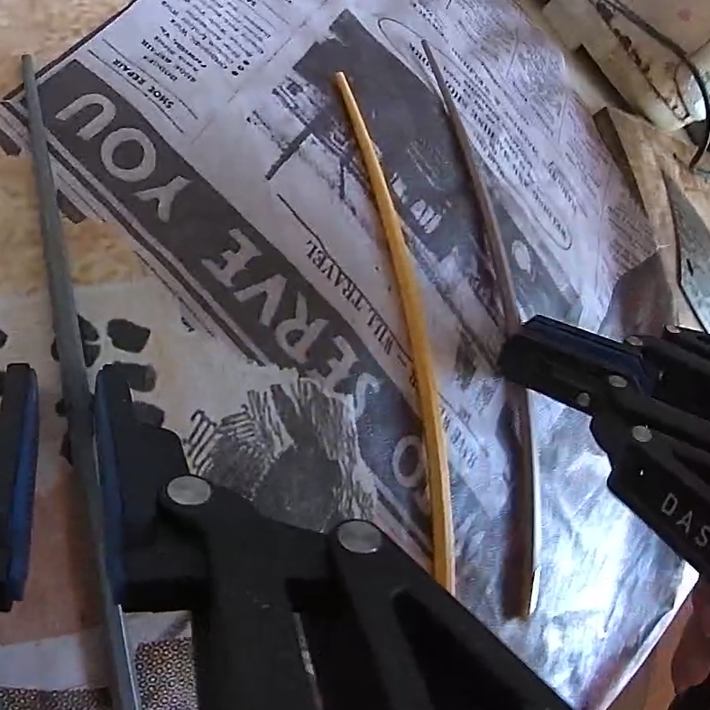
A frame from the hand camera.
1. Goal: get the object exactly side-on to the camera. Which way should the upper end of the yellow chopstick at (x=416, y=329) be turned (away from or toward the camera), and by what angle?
Turn it 4 degrees toward the camera.
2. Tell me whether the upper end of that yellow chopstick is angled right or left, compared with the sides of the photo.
Left.
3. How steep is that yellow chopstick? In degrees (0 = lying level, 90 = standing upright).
0 degrees.
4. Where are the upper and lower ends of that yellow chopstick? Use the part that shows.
(x=338, y=72) and (x=443, y=595)
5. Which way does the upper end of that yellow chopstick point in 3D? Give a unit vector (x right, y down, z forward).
[-0.21, -0.98, 0.03]
